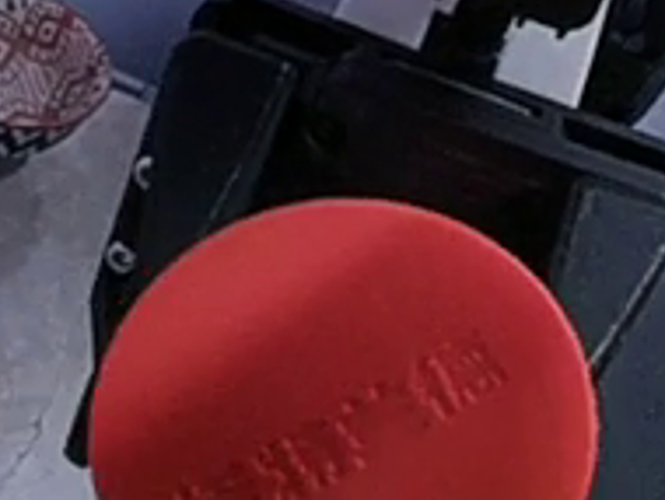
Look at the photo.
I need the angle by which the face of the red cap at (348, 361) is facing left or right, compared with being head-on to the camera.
0 degrees.
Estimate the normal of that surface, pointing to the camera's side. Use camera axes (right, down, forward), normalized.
[-0.01, 0.01, -1.00]
